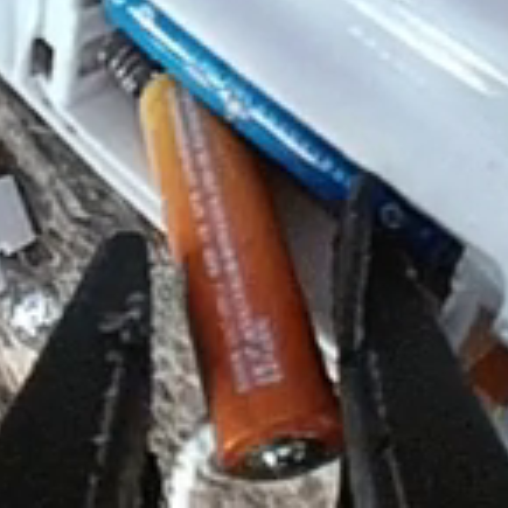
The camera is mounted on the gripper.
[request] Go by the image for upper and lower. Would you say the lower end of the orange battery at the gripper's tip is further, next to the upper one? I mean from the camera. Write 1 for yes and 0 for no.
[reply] 0
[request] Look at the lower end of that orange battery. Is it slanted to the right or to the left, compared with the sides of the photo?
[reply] To the right
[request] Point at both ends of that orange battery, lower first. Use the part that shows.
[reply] [294, 473] and [172, 67]
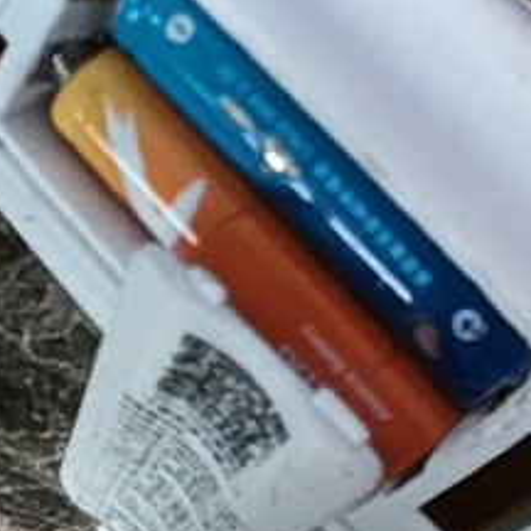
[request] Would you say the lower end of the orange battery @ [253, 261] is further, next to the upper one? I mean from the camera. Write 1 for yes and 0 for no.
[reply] 0
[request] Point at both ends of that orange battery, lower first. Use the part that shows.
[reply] [436, 446] and [70, 76]
